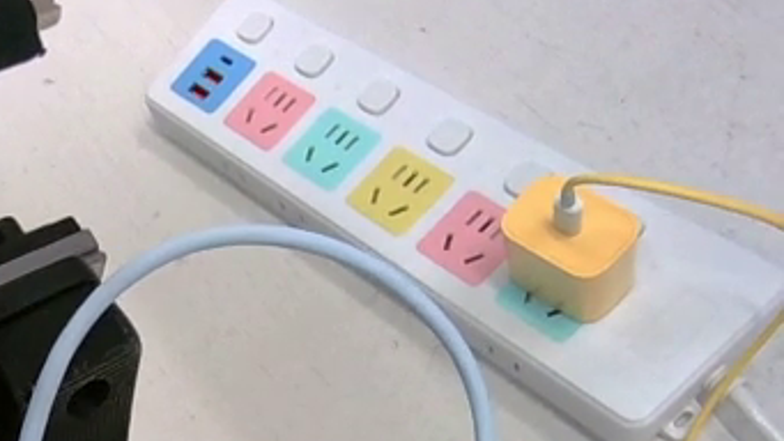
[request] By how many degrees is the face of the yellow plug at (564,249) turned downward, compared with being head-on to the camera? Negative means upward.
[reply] -27
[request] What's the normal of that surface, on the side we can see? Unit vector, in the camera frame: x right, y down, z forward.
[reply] [-0.18, -0.48, -0.86]
